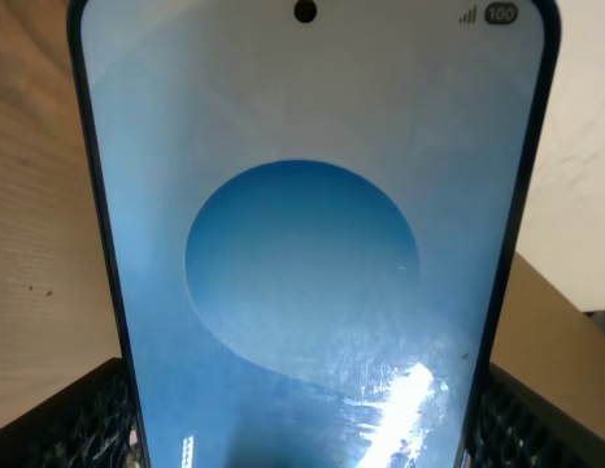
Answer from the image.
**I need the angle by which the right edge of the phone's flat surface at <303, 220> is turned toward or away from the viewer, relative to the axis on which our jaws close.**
toward the viewer by 2 degrees

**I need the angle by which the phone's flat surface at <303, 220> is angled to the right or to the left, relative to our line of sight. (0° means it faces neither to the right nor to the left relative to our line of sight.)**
to the left by 3 degrees

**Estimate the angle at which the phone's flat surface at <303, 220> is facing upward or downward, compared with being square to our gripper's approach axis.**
upward by 5 degrees

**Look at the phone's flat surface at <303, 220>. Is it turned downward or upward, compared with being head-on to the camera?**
downward

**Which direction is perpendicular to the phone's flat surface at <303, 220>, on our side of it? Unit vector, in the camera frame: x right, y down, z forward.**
x=-0.05, y=0.35, z=-0.93

